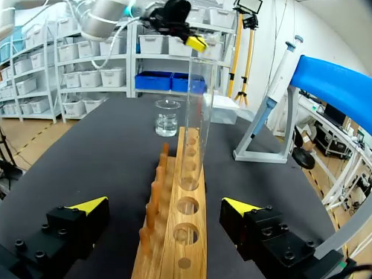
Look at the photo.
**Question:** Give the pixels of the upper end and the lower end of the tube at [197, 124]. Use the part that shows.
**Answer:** [203, 59] and [187, 190]

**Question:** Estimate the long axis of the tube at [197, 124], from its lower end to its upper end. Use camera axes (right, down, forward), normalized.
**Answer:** [0.10, -0.89, -0.45]

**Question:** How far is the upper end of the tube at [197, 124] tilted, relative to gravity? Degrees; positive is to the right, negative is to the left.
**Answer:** -2

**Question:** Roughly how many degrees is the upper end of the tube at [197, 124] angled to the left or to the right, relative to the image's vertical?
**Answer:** right by 7 degrees

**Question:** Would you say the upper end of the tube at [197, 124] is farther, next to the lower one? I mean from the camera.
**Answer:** no

